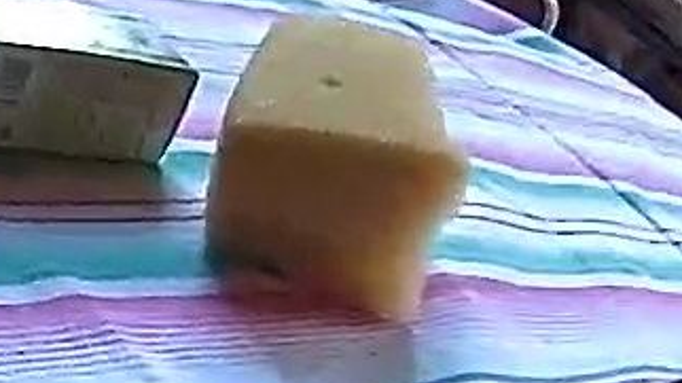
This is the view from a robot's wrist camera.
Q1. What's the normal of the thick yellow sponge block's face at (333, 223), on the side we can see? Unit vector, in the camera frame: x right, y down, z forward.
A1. (0.01, 0.57, -0.82)

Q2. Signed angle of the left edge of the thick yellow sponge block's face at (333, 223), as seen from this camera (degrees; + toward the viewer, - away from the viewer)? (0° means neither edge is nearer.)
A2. 1

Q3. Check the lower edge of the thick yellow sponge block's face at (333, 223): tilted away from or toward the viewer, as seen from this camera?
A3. away

